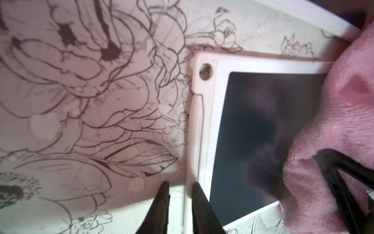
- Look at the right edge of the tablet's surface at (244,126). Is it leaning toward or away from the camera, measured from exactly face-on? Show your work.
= Normal (right, down, forward): (0.35, 0.38, -0.86)
Result: away from the camera
